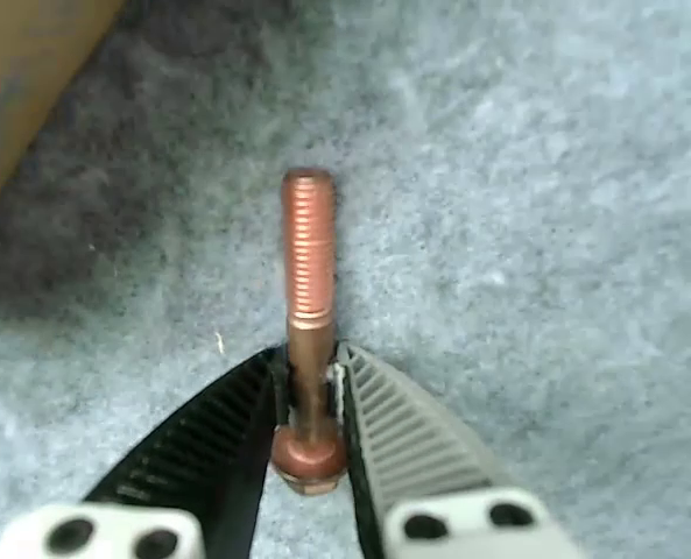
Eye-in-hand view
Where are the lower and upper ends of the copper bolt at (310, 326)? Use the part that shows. (309, 494) and (311, 169)
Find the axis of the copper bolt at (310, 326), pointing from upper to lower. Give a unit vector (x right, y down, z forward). [-0.03, 0.90, 0.44]
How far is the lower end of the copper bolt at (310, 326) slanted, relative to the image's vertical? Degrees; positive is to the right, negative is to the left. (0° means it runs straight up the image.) 0
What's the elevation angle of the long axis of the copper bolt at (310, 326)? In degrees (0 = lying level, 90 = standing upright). 6°.
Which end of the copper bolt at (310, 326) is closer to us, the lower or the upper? The upper end.
